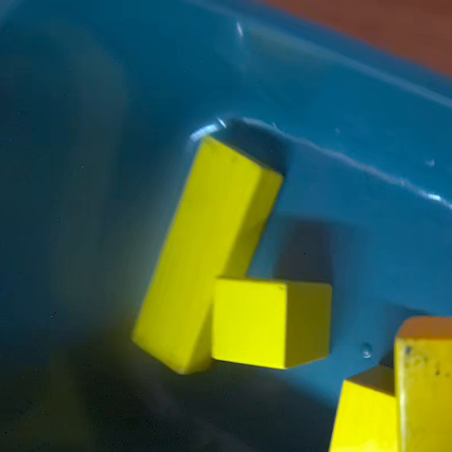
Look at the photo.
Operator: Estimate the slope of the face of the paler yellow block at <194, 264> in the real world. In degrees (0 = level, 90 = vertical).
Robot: 1 degree
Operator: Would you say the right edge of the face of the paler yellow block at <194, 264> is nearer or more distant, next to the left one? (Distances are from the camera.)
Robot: Nearer
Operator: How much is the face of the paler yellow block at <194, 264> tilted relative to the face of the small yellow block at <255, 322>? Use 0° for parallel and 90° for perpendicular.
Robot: 1 degree
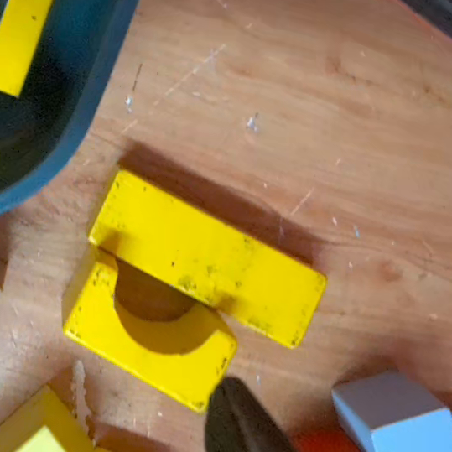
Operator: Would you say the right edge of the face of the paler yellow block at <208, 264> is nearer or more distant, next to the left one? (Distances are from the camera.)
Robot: More distant
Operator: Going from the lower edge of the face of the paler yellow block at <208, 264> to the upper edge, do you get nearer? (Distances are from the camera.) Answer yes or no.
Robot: Yes
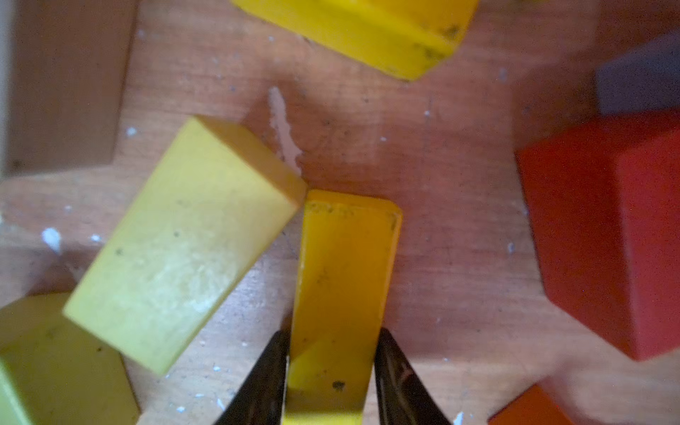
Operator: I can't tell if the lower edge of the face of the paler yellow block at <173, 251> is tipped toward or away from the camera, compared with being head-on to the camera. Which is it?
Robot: Away
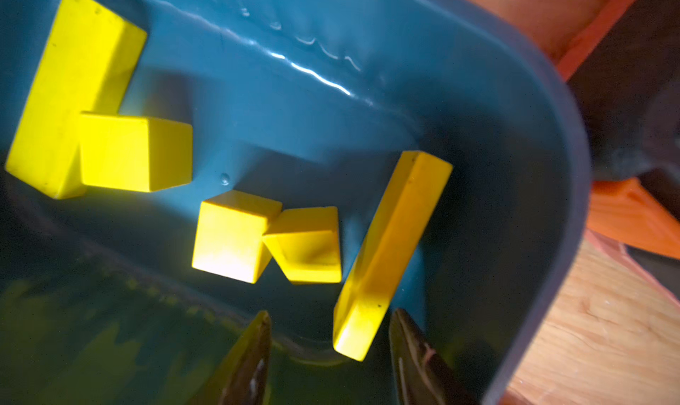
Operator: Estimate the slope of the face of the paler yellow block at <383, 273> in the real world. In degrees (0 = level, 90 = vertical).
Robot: 3 degrees
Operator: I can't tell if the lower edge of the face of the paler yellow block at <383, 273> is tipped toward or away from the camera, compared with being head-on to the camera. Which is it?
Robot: Away
